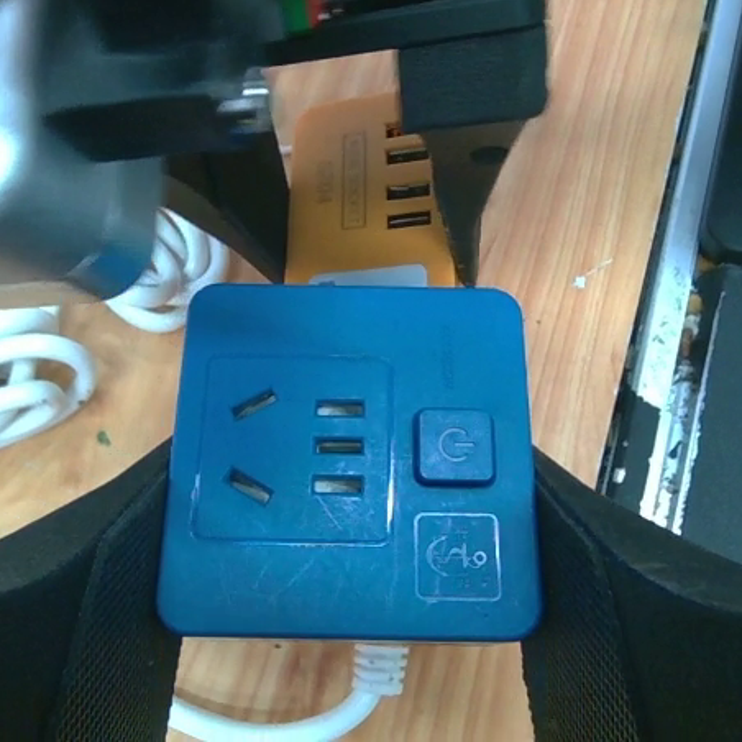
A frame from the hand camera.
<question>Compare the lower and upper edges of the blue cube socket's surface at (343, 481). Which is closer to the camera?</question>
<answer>the lower edge</answer>
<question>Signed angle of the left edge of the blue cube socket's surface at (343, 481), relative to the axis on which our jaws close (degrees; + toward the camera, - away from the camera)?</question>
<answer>0</answer>
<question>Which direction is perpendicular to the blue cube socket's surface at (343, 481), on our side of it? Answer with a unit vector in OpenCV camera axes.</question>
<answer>x=0.01, y=-0.36, z=-0.93</answer>
